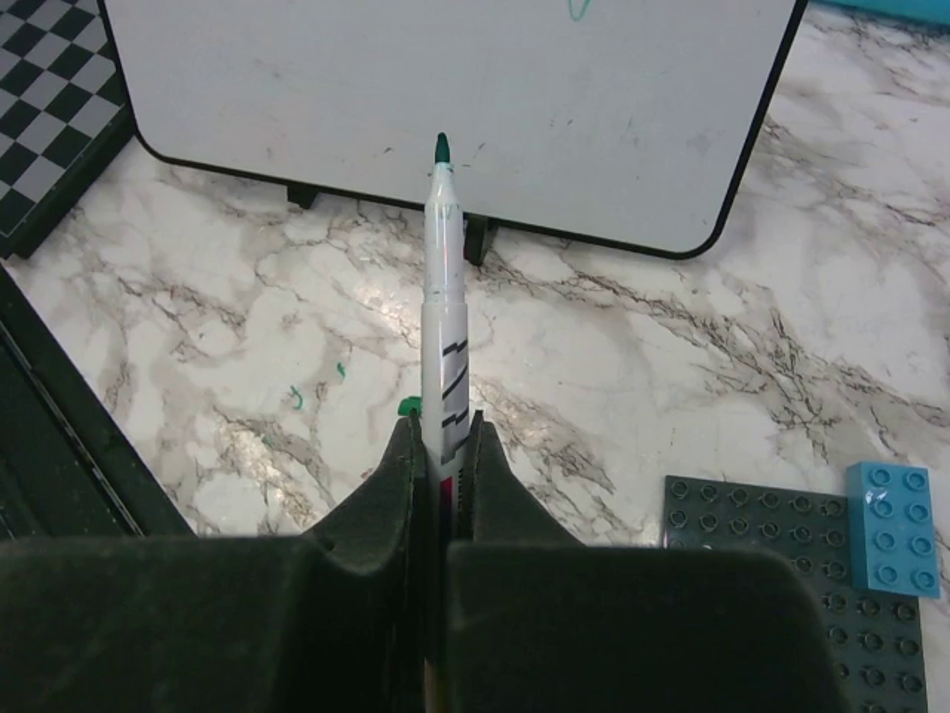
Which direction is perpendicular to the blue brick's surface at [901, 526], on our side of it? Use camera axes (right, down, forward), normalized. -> (-0.19, -0.36, -0.91)
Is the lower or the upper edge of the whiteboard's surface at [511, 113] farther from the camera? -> the lower edge
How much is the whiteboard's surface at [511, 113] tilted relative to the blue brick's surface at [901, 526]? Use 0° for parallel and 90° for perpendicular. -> 58 degrees
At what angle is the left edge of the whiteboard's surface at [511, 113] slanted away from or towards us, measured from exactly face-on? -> 12 degrees away from us
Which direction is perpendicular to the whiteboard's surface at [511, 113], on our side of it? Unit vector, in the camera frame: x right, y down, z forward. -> (-0.26, 0.60, -0.76)
